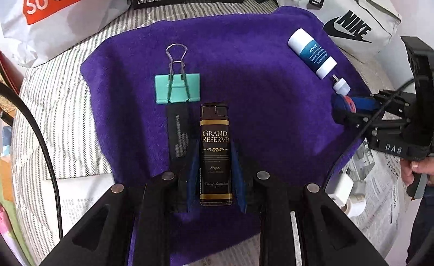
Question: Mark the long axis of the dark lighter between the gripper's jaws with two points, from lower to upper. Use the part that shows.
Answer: [214, 205] and [215, 103]

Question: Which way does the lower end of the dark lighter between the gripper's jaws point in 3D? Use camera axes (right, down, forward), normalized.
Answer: [0.00, 0.96, -0.27]

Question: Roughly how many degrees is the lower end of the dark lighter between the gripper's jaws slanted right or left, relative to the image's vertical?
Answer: 0°

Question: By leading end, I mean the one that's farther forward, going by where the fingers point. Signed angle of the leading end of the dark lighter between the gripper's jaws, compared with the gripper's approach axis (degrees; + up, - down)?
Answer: 48

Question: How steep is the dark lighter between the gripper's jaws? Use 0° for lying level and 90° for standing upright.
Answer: 2°

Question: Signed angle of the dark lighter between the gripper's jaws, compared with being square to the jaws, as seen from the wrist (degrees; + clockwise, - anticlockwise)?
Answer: 0

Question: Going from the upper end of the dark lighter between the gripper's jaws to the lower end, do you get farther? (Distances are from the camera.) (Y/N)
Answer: N

